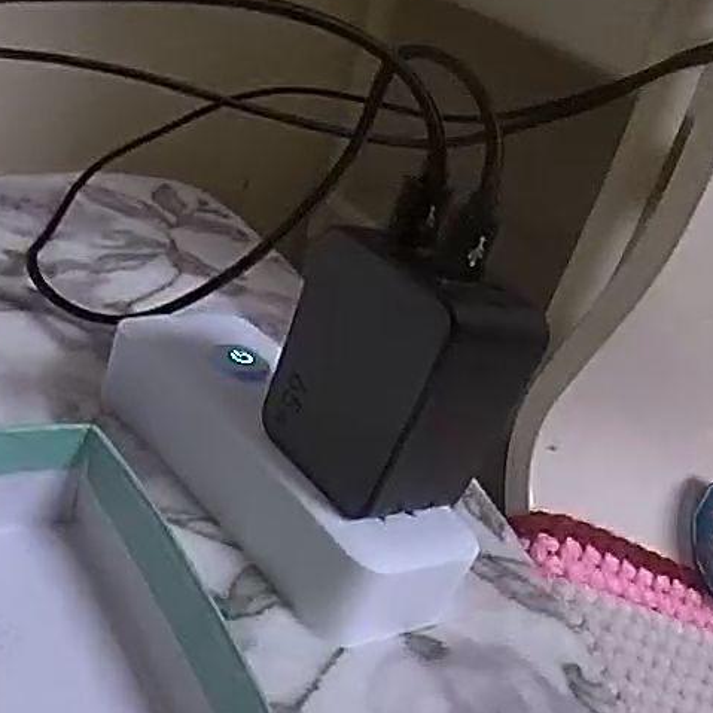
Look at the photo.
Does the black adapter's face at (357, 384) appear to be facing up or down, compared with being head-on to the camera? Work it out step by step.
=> Normal (right, down, forward): x=-0.67, y=0.10, z=-0.74
Result: down
